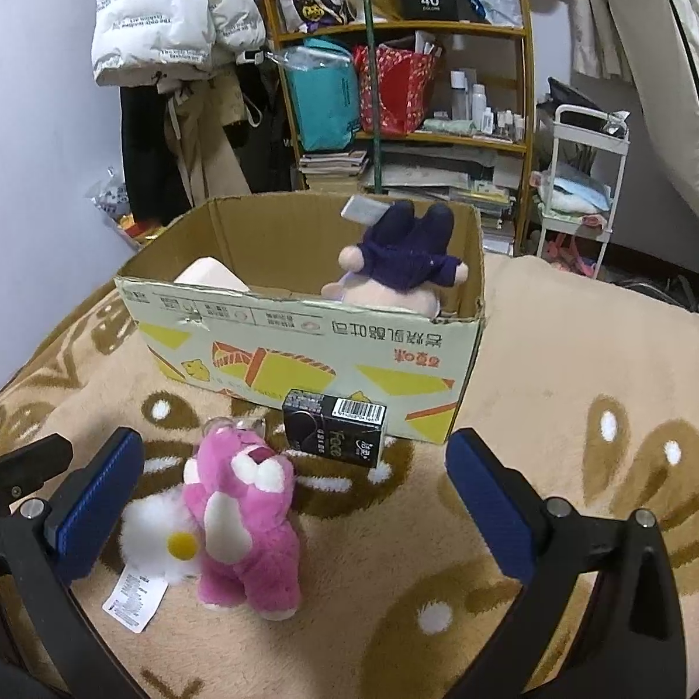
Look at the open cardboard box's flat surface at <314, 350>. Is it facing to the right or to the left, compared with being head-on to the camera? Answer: Left
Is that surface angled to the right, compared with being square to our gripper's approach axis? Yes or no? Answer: No
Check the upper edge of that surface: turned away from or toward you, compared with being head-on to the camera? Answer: Toward
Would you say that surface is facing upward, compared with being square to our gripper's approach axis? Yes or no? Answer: No
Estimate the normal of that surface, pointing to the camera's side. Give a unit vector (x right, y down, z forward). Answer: [-0.26, 0.71, -0.65]
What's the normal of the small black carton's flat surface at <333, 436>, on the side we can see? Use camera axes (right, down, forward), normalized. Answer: [-0.24, 0.58, -0.78]
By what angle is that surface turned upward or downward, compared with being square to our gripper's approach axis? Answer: Down by 20 degrees
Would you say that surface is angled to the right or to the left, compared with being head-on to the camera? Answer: Left
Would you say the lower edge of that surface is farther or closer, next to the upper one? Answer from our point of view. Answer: Farther
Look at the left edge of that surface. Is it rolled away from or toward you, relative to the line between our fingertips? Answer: Away
